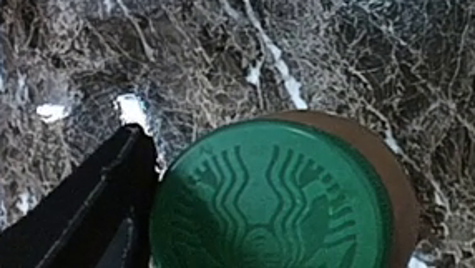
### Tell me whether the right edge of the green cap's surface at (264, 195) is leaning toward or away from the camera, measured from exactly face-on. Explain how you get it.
Normal (right, down, forward): (-0.28, -0.10, -0.95)
Result: toward the camera

